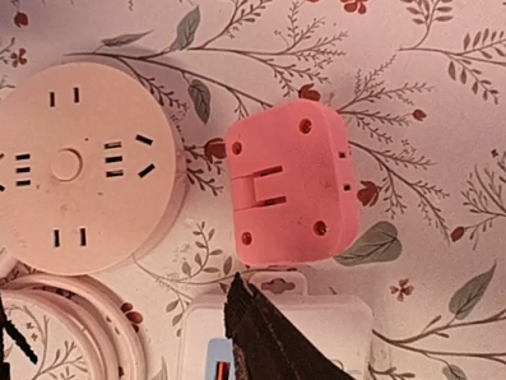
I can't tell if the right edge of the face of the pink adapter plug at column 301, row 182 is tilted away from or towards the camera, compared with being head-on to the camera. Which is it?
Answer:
towards
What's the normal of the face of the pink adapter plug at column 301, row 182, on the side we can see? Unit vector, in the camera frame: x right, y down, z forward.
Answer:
(-0.61, -0.01, -0.79)
